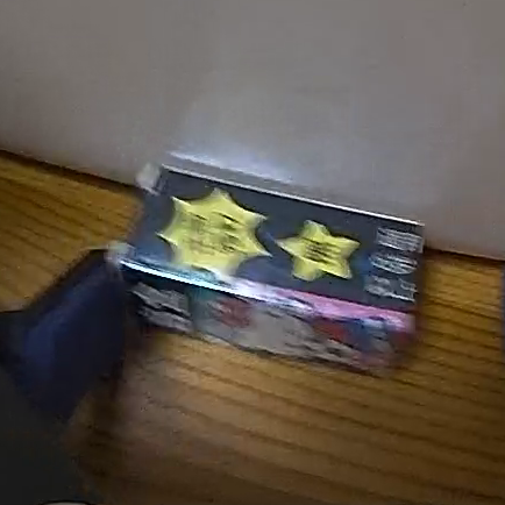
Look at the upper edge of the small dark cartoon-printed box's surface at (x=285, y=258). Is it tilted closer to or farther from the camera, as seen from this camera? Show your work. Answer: Normal (right, down, forward): x=0.09, y=-0.64, z=-0.76
Result: Farther from the camera
